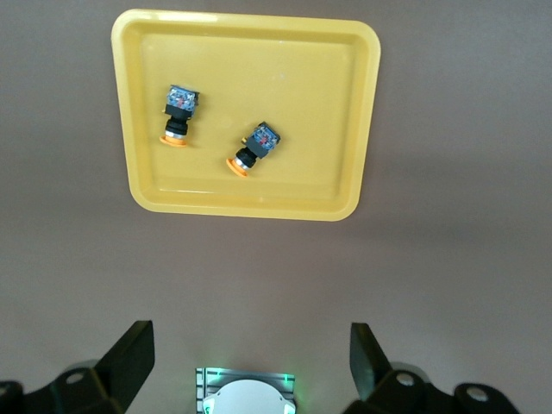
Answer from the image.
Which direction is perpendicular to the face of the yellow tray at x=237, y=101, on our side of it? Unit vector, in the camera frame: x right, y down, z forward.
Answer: (-0.02, 0.38, -0.93)
